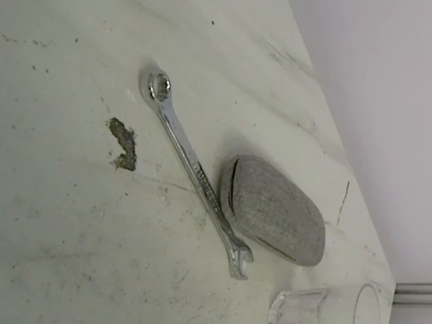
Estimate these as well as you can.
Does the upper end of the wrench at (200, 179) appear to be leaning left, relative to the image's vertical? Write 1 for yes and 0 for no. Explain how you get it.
Ends: upper (144, 71); lower (249, 276)
Result: 1
